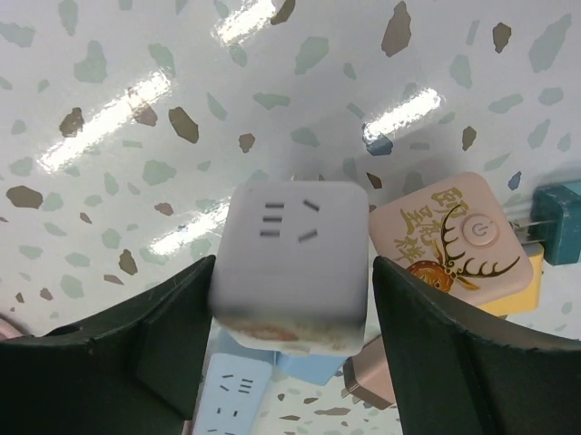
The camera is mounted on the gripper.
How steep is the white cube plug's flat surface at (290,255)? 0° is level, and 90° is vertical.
62 degrees
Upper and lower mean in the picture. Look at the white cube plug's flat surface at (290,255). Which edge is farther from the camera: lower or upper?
The upper edge
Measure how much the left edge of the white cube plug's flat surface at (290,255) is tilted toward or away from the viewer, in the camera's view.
Away from the viewer by 6 degrees
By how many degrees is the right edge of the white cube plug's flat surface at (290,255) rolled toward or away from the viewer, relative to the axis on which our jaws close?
Toward the viewer by 4 degrees
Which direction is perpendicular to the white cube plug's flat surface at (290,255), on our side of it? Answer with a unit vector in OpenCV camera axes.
[-0.09, -0.55, -0.83]
